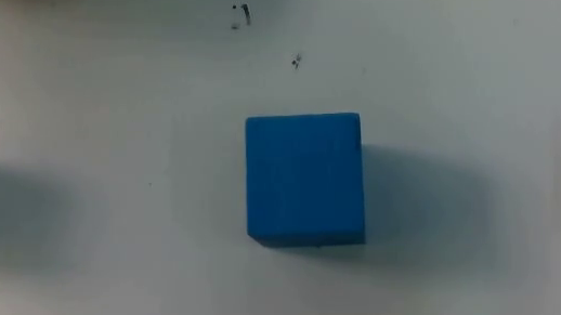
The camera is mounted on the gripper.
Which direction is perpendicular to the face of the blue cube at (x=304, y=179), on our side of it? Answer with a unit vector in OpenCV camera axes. [-0.13, -0.29, -0.95]
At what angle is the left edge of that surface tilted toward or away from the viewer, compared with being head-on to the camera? Away by 6 degrees
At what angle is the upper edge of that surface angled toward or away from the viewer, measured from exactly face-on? Away by 15 degrees
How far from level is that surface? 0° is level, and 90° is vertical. 1 degree
